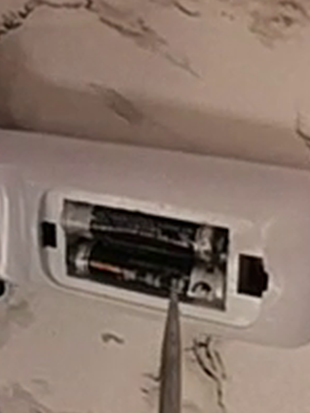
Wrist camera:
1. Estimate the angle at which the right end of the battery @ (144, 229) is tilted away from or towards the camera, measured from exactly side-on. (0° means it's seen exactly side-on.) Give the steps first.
Ends: right (226, 243); left (62, 215)
Axis, left to right (right, down, forward): x=0.90, y=0.14, z=-0.41
Result: towards the camera by 25°
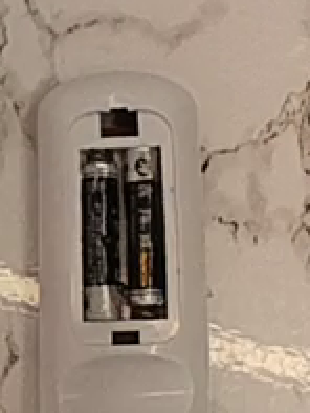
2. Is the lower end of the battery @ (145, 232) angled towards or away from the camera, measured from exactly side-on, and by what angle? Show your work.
Ends: lower (147, 318); upper (142, 147)
Axis, upper to lower (right, down, forward): x=0.04, y=0.98, z=-0.17
Result: towards the camera by 8°
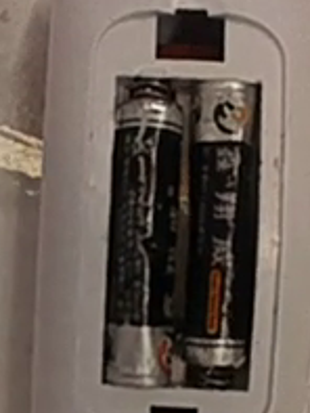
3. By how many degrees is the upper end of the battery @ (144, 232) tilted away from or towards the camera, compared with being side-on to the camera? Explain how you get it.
Ends: upper (148, 78); lower (138, 386)
Axis, lower to upper (right, down, forward): x=0.03, y=-0.99, z=0.09
Result: away from the camera by 3°
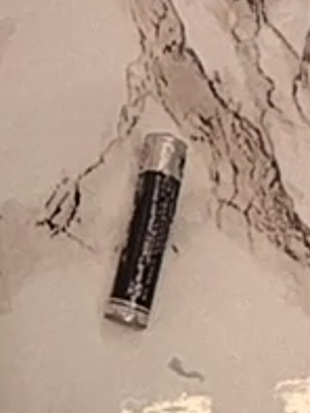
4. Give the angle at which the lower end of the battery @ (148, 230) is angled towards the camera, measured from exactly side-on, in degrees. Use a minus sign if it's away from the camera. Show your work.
Ends: lower (125, 325); upper (167, 134)
Axis, upper to lower (right, down, forward): x=-0.23, y=0.94, z=-0.25
Result: 13
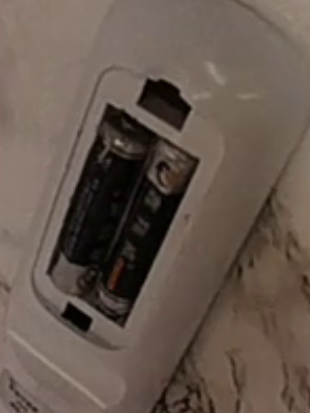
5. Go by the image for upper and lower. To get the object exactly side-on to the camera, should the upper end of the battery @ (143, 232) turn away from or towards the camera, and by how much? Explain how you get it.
Ends: upper (180, 148); lower (106, 316)
Axis, lower to upper (right, down, forward): x=0.35, y=-0.78, z=-0.52
Result: turn it away from the camera by 34°
